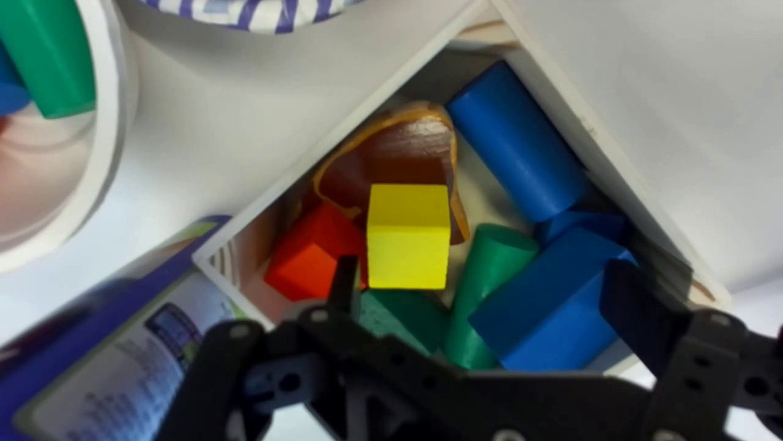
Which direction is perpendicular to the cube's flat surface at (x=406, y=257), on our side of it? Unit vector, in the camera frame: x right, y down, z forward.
[-0.04, 0.50, -0.87]
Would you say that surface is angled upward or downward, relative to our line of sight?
downward
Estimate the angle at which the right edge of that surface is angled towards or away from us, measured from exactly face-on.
1° towards us
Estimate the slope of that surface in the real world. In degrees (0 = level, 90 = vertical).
12°
